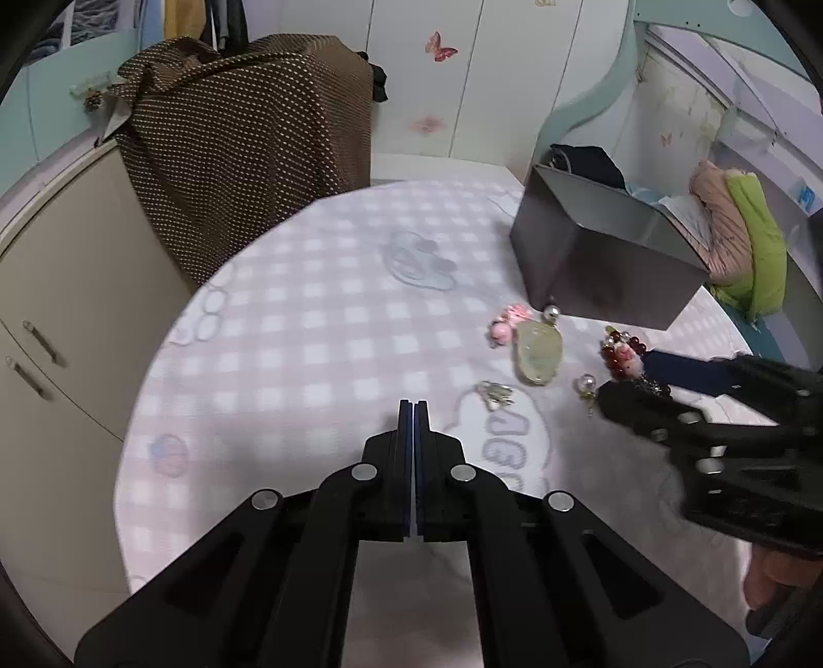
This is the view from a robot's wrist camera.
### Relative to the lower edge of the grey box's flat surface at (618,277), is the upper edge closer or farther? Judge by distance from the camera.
Closer.

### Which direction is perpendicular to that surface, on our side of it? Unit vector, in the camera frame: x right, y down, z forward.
x=-0.06, y=0.78, z=-0.63

